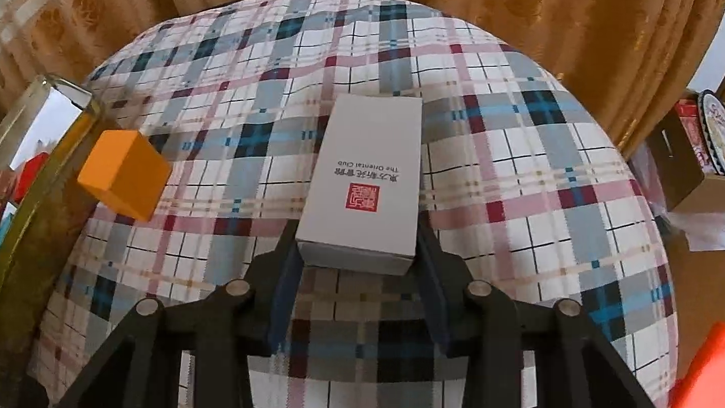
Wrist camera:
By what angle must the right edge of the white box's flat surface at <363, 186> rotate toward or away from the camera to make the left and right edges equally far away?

Turn it away from the camera by 1 degree.

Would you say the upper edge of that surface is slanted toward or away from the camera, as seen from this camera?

Away.

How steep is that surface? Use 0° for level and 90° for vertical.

8 degrees.

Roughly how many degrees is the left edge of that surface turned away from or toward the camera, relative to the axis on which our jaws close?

Away by 3 degrees.

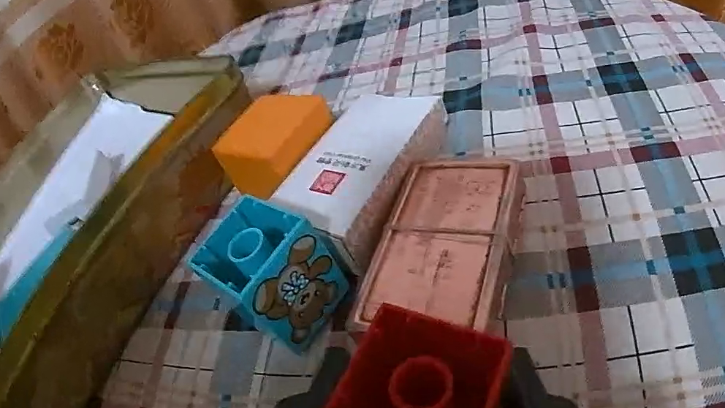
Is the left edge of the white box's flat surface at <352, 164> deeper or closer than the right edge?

Deeper.

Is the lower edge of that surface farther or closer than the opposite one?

Closer.

